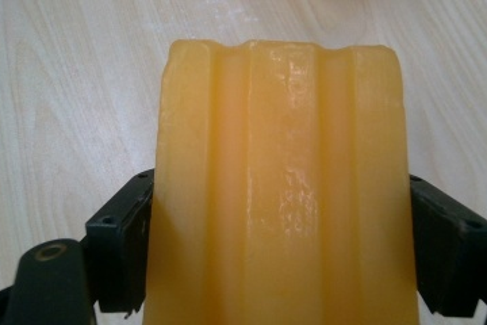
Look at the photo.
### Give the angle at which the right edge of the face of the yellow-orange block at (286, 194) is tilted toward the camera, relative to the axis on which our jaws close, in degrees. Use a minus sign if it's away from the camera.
0

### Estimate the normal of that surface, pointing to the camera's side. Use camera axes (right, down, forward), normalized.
[0.00, -0.15, -0.99]

